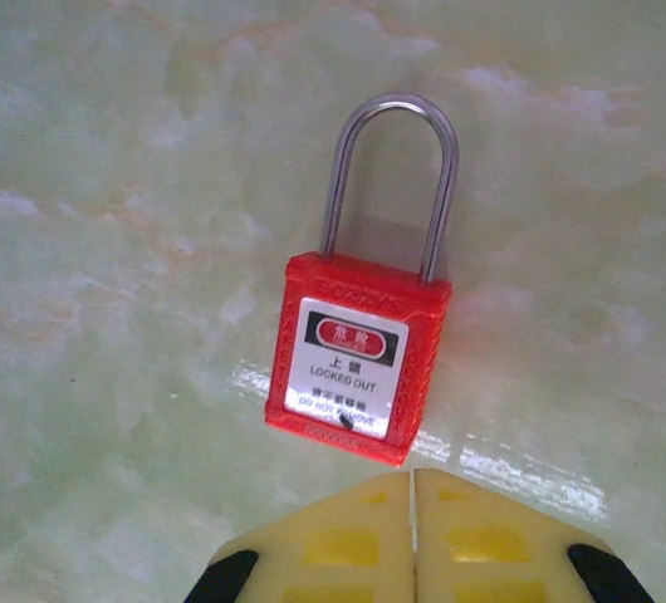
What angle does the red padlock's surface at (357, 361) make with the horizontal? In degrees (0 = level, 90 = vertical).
1°.
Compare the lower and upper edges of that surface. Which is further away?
Lower.
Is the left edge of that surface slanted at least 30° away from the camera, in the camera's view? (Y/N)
N
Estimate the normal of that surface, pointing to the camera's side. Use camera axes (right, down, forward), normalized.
(-0.35, 0.20, -0.91)
